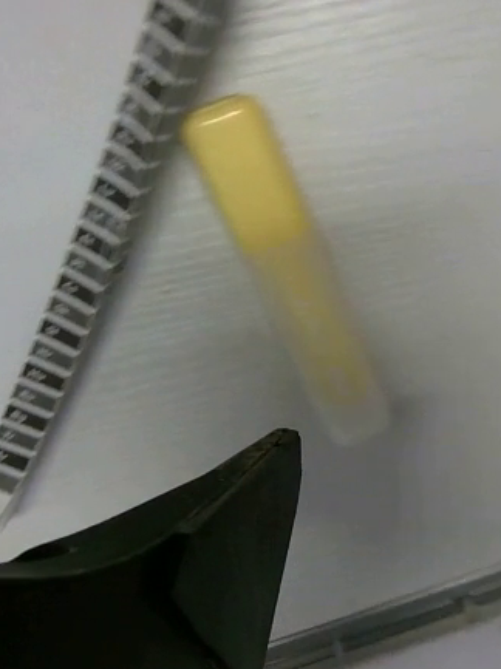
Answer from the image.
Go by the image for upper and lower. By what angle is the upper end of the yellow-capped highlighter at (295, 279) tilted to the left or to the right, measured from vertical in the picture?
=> To the left by 24°
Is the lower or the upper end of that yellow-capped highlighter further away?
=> The lower end
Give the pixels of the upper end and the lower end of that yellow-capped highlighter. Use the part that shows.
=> (215, 102) and (365, 436)
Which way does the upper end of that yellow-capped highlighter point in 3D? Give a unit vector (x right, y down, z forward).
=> x=-0.41, y=-0.81, z=-0.42
